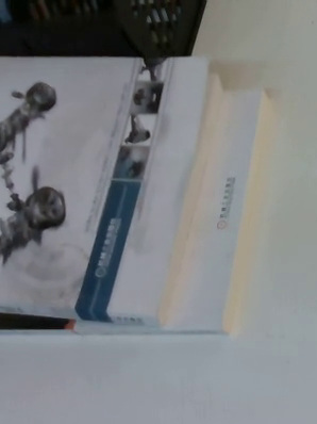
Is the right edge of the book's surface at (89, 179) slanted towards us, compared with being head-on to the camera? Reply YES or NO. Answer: YES
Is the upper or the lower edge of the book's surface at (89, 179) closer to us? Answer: The lower edge
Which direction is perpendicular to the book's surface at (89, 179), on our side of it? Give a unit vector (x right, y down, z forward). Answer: [-0.33, -0.43, -0.84]
